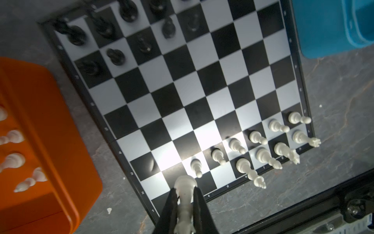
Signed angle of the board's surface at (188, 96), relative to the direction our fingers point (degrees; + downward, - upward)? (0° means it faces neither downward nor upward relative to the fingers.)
-16

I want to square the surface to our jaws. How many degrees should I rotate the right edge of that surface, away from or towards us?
Turn it 6° towards us.

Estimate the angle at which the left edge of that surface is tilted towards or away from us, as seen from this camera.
8° towards.

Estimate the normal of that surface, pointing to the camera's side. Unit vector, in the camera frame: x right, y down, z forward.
[0.13, 0.17, -0.98]

